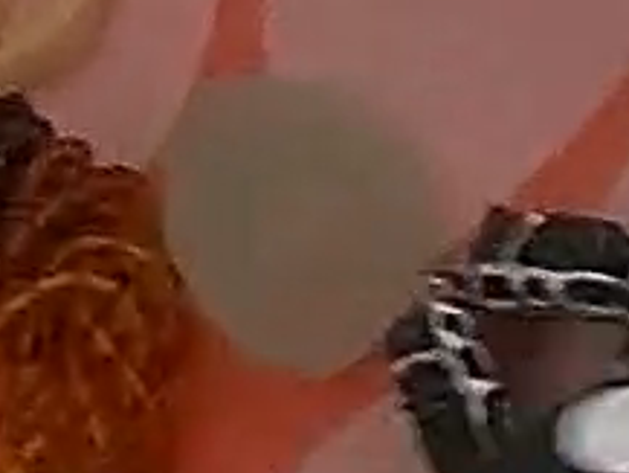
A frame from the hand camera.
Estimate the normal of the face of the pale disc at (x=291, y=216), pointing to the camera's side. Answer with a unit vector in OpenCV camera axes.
[-0.56, -0.42, -0.71]
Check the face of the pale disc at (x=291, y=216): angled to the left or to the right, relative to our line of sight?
Left.
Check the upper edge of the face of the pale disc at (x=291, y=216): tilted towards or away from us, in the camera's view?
Away.
